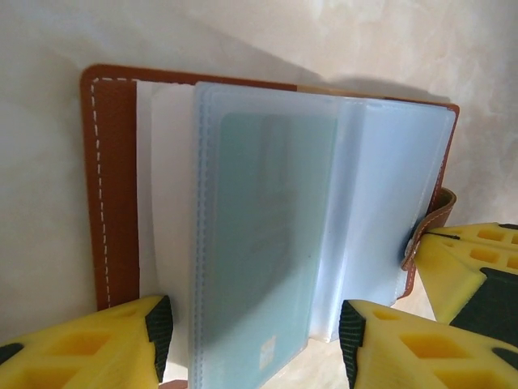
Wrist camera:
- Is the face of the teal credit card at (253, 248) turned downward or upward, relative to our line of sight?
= down
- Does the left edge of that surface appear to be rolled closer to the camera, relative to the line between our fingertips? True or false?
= true
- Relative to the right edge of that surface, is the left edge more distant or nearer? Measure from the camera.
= nearer
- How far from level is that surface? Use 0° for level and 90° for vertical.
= 11 degrees
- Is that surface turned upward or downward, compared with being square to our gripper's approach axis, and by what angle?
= 6 degrees up
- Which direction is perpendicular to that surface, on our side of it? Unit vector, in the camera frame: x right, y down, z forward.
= [0.69, 0.25, -0.68]
